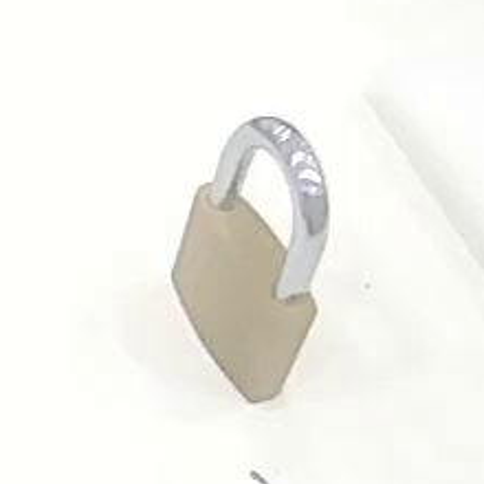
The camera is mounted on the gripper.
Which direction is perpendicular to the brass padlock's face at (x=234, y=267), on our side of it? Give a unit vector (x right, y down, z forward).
[-0.82, 0.17, -0.54]
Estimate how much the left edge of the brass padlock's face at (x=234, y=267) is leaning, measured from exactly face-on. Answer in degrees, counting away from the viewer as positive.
57
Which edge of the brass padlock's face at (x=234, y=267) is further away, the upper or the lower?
Lower.
